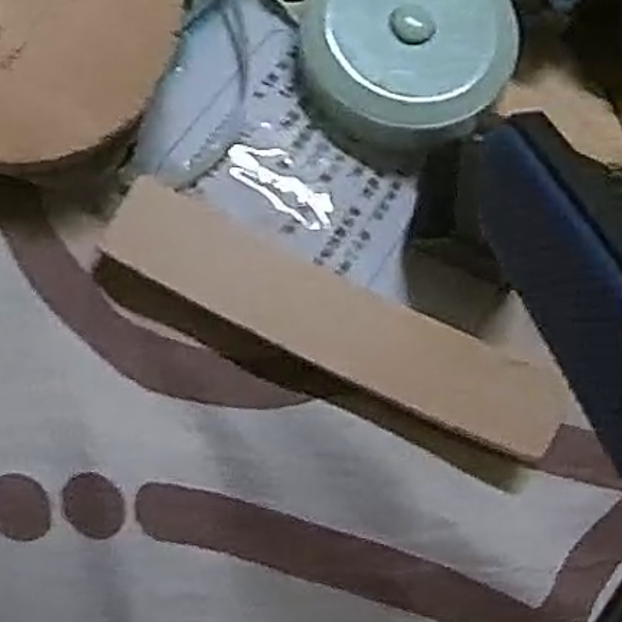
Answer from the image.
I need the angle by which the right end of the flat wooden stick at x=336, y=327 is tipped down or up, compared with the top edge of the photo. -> 26° down
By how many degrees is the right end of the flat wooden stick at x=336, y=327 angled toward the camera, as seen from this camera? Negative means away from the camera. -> -7
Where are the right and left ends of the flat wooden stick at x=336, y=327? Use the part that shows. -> x=559, y=427 and x=118, y=211
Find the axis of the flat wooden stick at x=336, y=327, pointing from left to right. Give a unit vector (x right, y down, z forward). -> (0.88, 0.47, 0.09)
